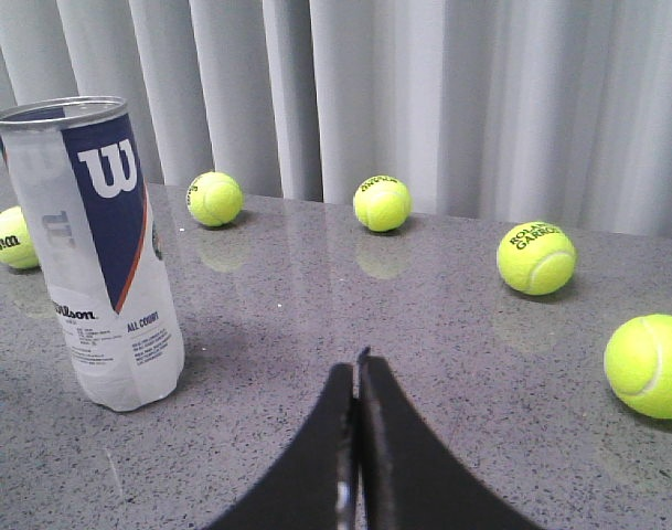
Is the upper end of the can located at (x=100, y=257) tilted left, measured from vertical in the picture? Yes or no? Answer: yes
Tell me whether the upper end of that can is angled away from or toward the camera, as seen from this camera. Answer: toward
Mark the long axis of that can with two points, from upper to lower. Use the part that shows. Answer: (x=54, y=99) and (x=142, y=406)
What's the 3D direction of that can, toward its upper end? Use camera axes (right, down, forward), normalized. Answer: (-0.02, -0.84, -0.54)
